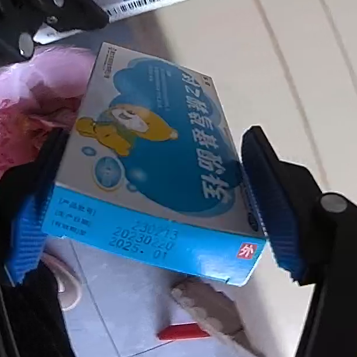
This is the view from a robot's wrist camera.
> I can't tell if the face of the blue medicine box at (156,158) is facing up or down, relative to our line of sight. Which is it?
Up.
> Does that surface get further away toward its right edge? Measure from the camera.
Yep.
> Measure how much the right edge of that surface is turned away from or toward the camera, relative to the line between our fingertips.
Away by 18°.
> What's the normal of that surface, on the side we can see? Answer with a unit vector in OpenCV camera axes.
[0.34, -0.69, -0.64]
